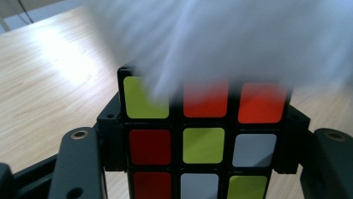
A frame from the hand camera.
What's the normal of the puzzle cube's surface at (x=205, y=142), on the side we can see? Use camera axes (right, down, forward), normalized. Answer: [-0.05, 0.26, -0.97]
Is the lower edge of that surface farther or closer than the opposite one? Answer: Farther
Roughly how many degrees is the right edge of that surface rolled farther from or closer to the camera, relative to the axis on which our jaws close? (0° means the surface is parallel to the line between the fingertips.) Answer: 4 degrees closer to the camera
